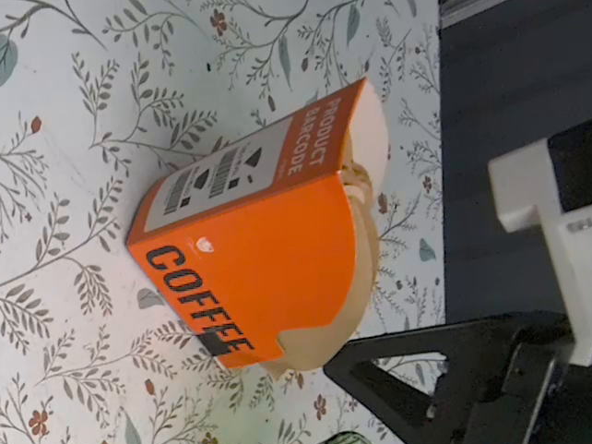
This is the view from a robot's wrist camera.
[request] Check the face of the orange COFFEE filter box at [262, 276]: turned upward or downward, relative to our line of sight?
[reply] Downward
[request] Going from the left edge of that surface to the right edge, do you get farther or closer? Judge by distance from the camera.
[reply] Closer
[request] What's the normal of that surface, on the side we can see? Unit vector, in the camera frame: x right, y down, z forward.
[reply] (-0.22, 0.69, -0.69)
